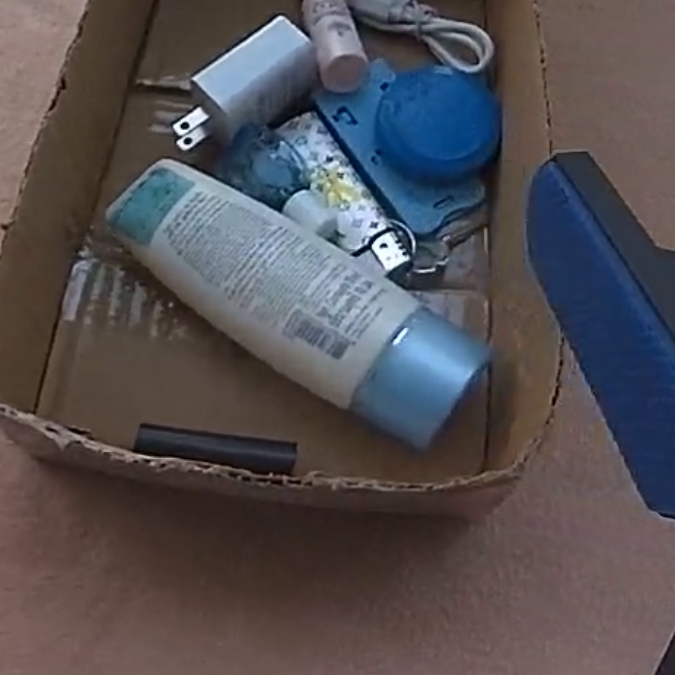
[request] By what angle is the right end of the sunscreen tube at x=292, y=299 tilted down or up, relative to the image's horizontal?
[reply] down by 34 degrees
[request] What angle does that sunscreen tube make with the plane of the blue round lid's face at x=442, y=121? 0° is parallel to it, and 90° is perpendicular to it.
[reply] 11 degrees
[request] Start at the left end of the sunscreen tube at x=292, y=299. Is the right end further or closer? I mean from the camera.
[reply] closer
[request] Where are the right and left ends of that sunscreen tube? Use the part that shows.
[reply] x=460, y=407 and x=129, y=182
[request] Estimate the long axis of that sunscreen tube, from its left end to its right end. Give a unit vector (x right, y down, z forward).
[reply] [0.79, 0.55, -0.25]
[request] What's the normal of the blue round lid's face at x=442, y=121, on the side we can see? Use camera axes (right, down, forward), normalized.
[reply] [0.10, -0.25, -0.96]
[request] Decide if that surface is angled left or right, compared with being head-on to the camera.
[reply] right
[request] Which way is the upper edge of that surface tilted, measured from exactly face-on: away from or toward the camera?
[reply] away from the camera
